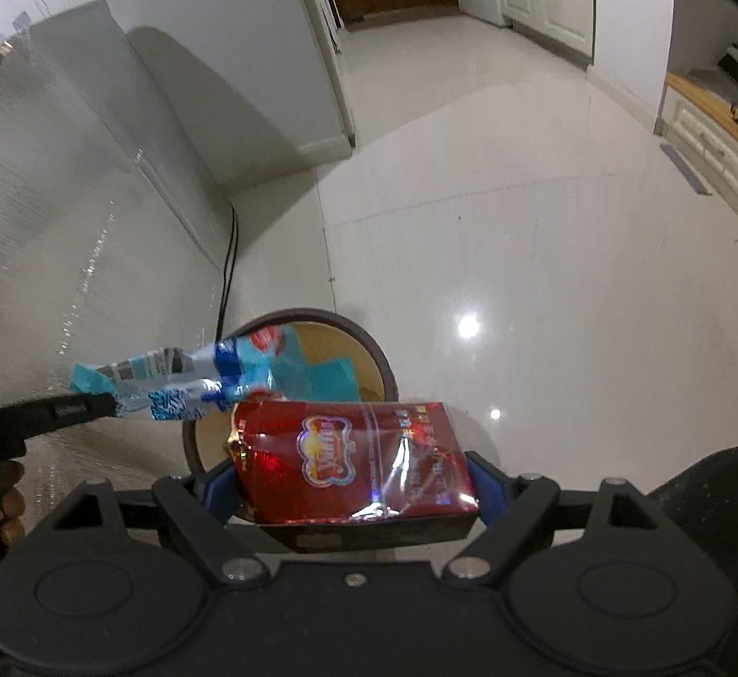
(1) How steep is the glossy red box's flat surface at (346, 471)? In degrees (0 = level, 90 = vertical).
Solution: 19°.
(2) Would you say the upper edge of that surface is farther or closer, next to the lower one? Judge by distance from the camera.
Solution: Farther.
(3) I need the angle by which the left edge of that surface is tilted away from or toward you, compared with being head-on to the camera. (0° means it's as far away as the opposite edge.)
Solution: 2° toward me.
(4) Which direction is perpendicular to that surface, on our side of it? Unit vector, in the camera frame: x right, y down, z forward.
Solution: [0.08, -0.66, -0.74]
